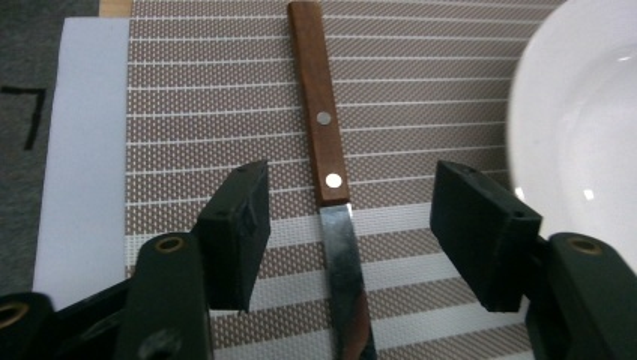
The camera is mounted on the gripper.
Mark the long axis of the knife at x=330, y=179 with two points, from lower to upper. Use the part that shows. x=358, y=359 and x=301, y=0
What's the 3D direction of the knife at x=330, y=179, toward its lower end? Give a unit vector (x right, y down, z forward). (0.15, 0.97, -0.17)
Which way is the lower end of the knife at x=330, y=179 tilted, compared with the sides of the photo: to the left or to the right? to the right
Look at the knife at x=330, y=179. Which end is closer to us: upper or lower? the lower end
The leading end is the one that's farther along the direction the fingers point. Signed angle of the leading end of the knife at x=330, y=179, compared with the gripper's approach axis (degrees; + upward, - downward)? 63
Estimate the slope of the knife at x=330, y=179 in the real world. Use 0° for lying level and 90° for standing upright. 5°
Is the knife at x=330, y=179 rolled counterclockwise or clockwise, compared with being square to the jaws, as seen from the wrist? counterclockwise
